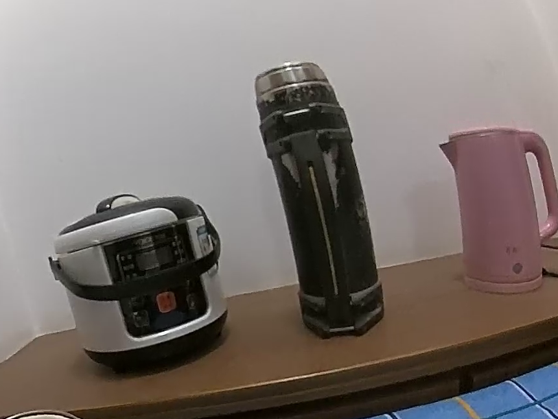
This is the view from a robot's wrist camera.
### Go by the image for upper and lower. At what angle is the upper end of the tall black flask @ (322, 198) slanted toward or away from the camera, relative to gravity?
away from the camera by 2 degrees

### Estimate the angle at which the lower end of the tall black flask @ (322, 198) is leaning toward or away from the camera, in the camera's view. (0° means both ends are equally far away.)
0 degrees

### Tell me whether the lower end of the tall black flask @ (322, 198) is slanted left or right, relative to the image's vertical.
right

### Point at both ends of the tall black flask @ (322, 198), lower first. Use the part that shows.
(342, 335) and (285, 64)

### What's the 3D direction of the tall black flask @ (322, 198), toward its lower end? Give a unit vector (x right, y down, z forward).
x=0.19, y=0.98, z=0.02

